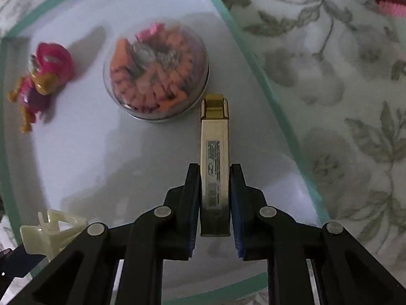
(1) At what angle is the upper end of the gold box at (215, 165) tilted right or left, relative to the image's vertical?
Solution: Left by 1 degree.
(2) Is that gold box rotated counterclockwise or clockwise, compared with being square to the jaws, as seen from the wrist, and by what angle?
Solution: Counterclockwise by 1 degree.
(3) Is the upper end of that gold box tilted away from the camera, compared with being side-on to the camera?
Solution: Yes.
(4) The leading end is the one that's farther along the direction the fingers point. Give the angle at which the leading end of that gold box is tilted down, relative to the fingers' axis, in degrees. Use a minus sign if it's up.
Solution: -53
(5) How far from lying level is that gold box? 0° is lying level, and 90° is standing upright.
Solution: 8 degrees.
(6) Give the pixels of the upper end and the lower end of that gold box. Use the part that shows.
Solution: (213, 93) and (216, 236)
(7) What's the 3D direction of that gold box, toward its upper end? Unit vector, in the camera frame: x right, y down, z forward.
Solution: (0.00, -0.98, 0.21)
